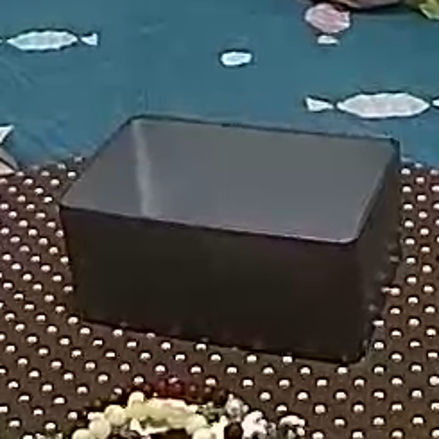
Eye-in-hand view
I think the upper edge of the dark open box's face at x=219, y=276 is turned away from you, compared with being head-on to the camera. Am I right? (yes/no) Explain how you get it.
Normal (right, down, forward): (-0.34, 0.53, -0.78)
Result: No.
